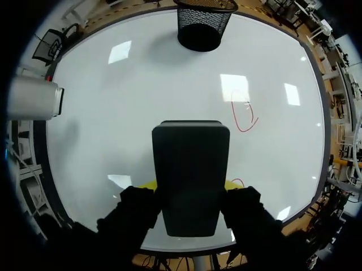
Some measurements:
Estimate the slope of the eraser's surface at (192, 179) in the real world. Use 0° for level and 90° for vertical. 7°.
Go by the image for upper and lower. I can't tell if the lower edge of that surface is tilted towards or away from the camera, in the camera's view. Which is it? Away.
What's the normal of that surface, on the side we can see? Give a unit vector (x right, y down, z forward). x=-0.07, y=0.14, z=-0.99
